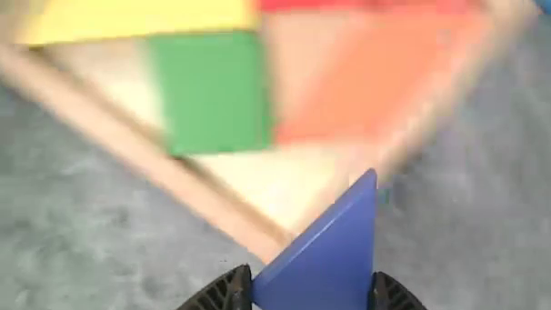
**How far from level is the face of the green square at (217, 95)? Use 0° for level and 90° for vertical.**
4 deg

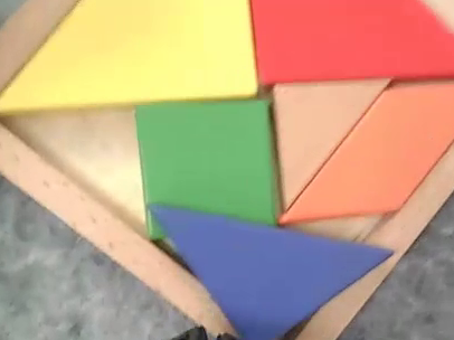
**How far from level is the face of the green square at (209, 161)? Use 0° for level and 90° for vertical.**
3 deg

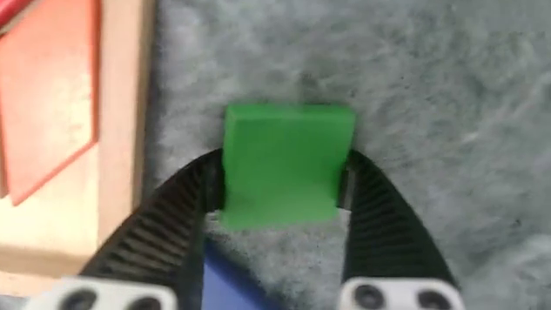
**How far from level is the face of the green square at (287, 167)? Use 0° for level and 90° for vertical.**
10 deg

